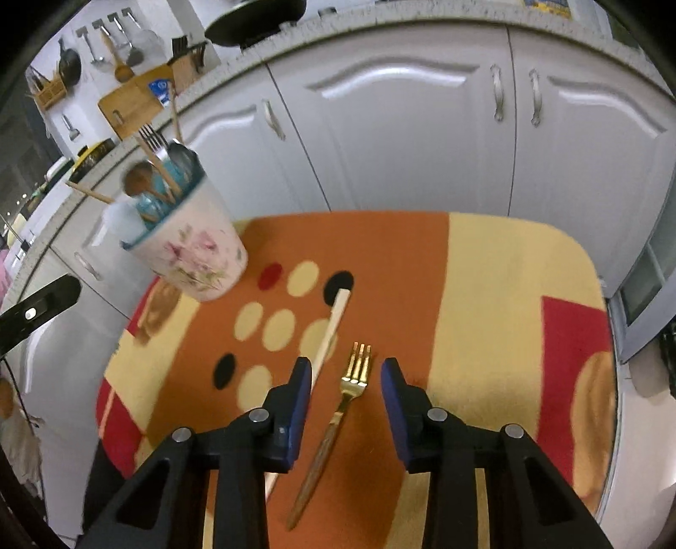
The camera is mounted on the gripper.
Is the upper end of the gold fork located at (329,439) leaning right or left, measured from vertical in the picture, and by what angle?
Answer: 23 degrees right
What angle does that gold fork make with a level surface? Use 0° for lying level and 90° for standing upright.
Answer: 2 degrees
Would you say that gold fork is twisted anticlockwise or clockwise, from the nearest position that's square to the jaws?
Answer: Clockwise
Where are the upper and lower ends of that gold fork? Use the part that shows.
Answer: (367,344) and (287,529)
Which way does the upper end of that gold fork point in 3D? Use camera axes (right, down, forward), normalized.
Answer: [0.38, -0.79, 0.49]
